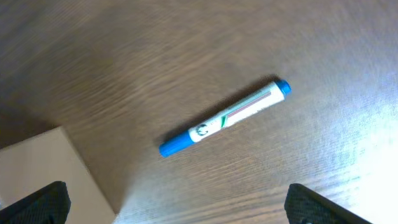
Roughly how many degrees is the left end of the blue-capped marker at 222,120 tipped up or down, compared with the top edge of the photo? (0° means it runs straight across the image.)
down by 27 deg

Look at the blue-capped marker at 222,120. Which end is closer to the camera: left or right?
right

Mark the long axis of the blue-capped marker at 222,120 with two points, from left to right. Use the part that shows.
160,152 and 289,85

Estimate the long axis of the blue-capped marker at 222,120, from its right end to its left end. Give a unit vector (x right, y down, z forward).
x=-0.85, y=0.47, z=0.23

